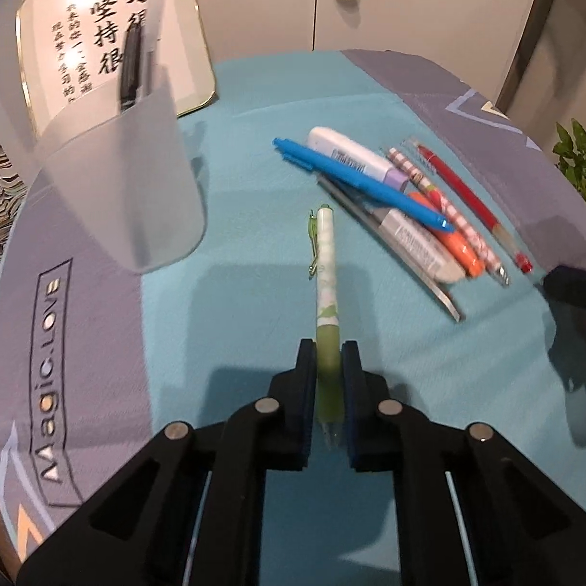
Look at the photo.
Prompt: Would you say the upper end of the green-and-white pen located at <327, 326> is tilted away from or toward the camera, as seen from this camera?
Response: away from the camera

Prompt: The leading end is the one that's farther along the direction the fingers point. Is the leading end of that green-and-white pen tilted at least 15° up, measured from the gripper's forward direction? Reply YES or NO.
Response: YES

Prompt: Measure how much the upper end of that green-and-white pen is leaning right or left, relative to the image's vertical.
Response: 2° left

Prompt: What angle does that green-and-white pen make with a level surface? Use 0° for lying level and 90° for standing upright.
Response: 6°

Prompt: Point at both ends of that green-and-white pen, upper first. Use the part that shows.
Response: <323, 204> and <332, 446>

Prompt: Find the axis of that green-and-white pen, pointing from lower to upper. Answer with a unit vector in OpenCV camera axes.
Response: [0.03, -0.85, 0.53]

